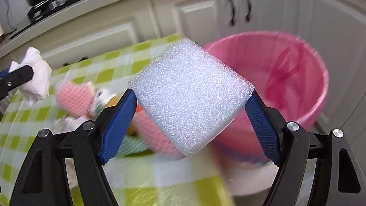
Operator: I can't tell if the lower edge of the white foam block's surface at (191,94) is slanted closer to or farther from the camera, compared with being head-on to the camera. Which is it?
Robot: closer
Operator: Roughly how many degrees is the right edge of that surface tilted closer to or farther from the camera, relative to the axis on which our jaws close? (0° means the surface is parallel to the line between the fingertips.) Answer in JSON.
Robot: {"direction": "closer", "degrees": 6}
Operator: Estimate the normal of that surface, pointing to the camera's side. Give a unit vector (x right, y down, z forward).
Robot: x=-0.14, y=-0.34, z=-0.93
